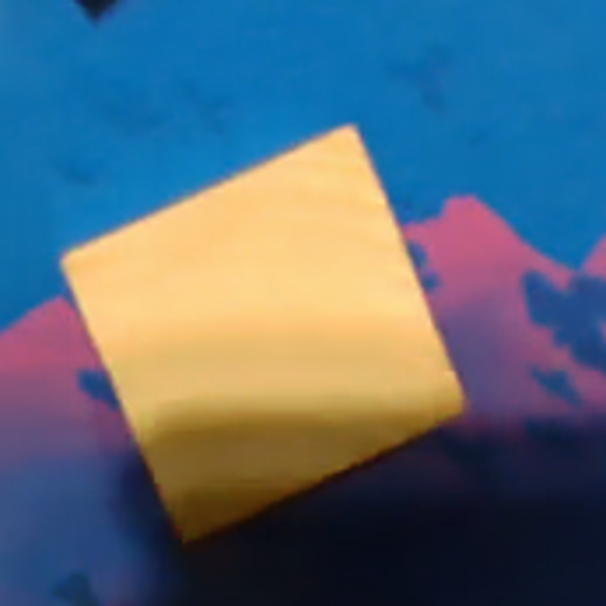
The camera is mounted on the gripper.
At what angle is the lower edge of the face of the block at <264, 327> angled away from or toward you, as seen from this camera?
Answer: 5° away from me
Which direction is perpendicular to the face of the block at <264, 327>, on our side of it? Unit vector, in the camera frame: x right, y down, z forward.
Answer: [0.12, 0.07, -0.99]
